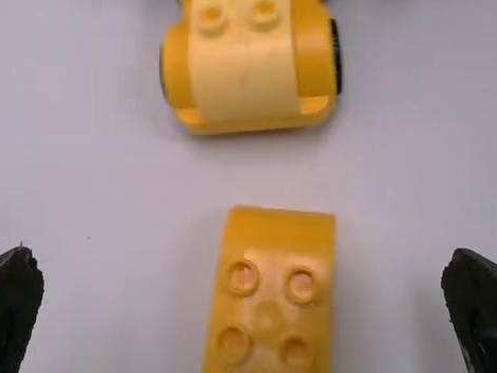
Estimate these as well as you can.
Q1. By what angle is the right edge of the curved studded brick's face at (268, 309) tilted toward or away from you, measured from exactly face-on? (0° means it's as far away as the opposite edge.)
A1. Toward by 6°.

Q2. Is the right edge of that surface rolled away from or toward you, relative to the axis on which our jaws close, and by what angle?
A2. Toward by 10°.

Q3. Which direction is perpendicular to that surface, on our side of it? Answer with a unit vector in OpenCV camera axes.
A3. (-0.14, -0.23, -0.96)

